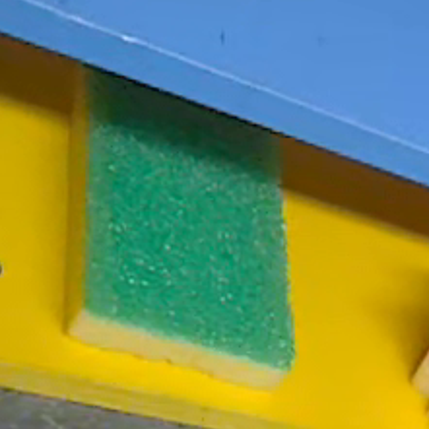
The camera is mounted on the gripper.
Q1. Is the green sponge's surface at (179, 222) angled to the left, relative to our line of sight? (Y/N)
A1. N

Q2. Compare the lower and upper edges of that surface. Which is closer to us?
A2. lower

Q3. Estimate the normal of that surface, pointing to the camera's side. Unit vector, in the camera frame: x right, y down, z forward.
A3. [0.34, -0.65, -0.68]

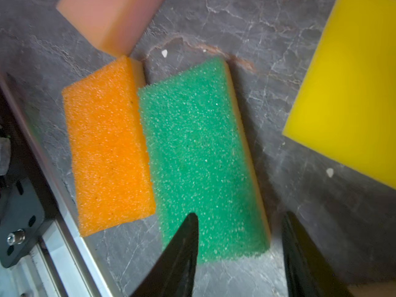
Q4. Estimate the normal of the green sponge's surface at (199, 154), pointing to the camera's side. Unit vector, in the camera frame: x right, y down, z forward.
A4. [-0.48, 0.01, -0.88]

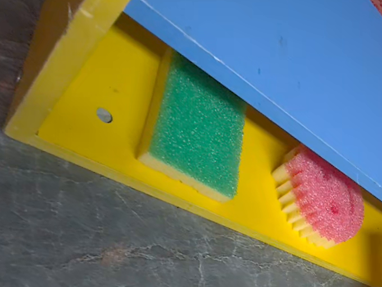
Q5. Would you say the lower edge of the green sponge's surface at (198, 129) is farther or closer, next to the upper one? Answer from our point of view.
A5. closer

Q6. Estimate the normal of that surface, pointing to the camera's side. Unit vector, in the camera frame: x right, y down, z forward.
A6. [0.52, -0.43, -0.74]

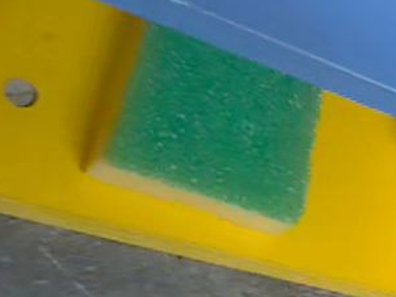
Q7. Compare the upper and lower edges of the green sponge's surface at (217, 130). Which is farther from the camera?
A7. upper

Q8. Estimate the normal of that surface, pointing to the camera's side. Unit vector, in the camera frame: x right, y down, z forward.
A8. [0.35, -0.37, -0.86]

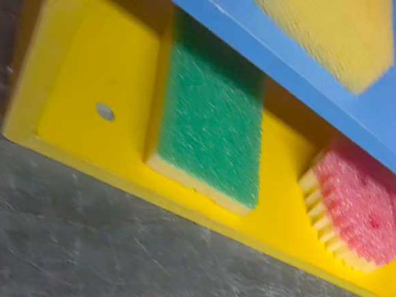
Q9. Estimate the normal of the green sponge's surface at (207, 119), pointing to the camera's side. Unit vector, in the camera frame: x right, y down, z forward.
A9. [0.45, -0.51, -0.74]

